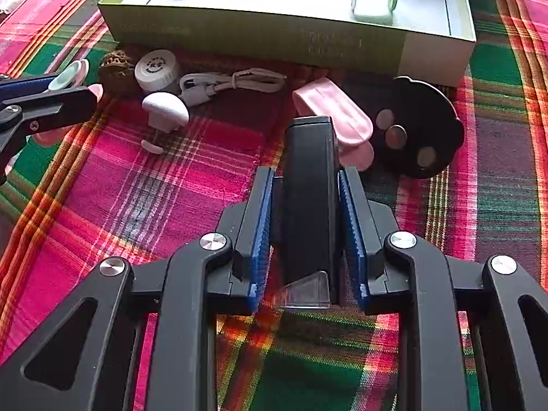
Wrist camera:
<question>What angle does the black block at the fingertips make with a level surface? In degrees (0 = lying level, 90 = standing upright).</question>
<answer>7°</answer>
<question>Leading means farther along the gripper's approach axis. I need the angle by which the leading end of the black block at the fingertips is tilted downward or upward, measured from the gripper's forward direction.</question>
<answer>42° up</answer>
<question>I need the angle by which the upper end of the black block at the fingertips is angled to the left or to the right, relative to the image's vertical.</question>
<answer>1° right</answer>
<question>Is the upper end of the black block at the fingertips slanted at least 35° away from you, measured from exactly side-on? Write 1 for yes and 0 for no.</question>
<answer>0</answer>
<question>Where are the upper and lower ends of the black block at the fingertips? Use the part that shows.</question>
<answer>(310, 116) and (307, 303)</answer>
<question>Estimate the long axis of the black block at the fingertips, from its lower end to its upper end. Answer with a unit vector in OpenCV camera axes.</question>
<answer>x=0.05, y=-0.97, z=0.24</answer>
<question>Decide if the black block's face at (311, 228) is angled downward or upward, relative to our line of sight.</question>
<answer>Up</answer>
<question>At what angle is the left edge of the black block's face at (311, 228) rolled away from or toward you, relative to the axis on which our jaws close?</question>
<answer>11° away</answer>
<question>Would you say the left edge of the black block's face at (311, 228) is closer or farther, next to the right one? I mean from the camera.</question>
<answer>Farther</answer>
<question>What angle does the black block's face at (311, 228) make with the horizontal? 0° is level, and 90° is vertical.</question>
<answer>11°</answer>
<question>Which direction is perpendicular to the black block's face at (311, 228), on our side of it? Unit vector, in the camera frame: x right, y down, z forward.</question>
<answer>x=-0.26, y=-0.22, z=-0.94</answer>
